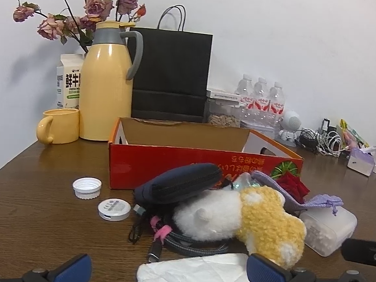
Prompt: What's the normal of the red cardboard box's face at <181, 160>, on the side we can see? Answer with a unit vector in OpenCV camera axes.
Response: (0.19, 0.32, -0.93)

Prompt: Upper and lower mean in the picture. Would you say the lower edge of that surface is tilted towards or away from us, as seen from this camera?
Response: away from us

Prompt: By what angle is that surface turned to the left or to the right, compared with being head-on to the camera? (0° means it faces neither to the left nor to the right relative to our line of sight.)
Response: to the right by 11°

